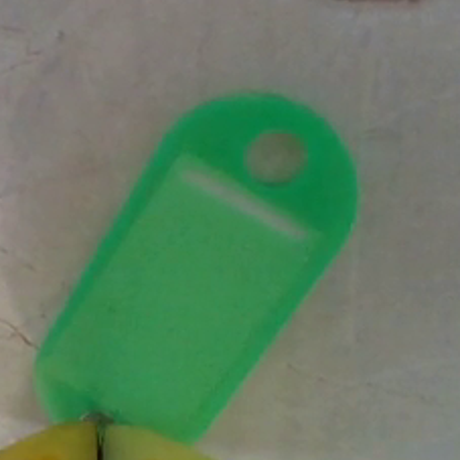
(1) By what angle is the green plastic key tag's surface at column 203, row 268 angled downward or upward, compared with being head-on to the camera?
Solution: Down by 27°
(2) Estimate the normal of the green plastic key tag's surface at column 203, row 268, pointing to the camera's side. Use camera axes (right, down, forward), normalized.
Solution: [0.03, 0.41, -0.91]
